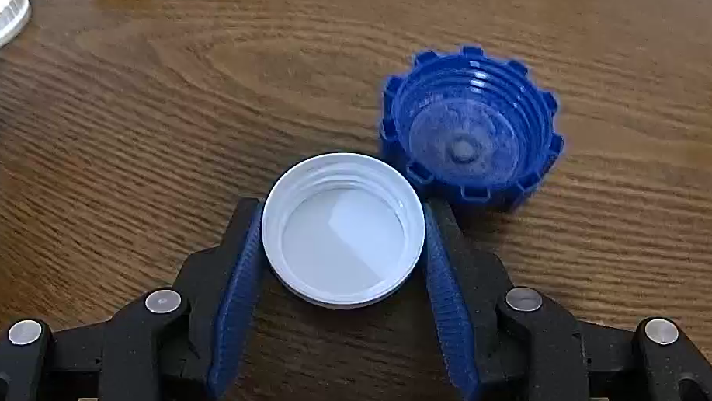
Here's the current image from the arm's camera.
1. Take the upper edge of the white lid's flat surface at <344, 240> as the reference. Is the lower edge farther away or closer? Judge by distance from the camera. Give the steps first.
Normal (right, down, forward): [-0.05, -0.42, -0.91]
Result: Closer
